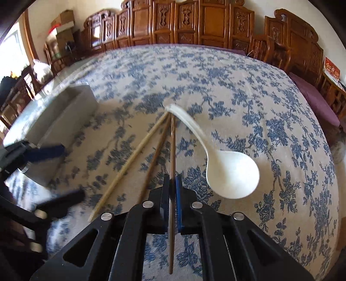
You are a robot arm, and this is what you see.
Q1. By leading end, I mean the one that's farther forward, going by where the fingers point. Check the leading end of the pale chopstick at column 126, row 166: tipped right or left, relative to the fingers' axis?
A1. right

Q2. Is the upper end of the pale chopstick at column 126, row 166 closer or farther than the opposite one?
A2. farther

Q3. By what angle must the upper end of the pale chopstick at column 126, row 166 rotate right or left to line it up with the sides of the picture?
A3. turn it left by 36°

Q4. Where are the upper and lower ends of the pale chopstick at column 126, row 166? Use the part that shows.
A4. column 168, row 112 and column 89, row 222

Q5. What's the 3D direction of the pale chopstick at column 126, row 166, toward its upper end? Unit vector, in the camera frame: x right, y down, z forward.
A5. (0.47, -0.72, 0.51)

